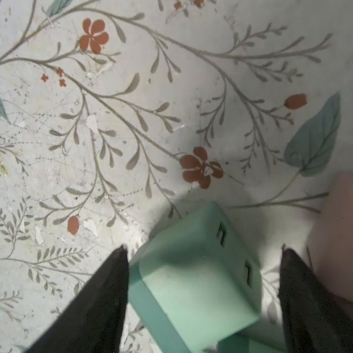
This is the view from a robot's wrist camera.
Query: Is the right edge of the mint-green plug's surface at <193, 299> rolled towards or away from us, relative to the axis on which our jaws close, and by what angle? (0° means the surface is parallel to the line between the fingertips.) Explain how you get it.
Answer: Normal (right, down, forward): (-0.24, 0.37, -0.90)
Line between the fingertips: (1.00, 0.01, -0.09)
Result: Towards by 9°
